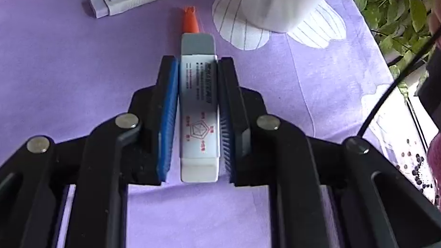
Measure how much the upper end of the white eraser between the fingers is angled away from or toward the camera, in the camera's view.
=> Away by 7 degrees
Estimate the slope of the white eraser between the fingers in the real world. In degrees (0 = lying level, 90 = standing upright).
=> 8 degrees
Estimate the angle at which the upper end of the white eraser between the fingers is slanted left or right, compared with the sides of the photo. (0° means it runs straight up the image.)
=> Left by 2 degrees
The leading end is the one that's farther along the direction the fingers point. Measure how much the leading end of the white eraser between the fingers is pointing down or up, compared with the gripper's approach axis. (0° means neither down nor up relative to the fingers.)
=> Up by 45 degrees
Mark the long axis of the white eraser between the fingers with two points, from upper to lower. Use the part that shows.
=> <197, 32> and <201, 183>
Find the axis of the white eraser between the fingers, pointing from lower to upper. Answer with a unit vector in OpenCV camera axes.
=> [-0.05, -1.00, 0.06]
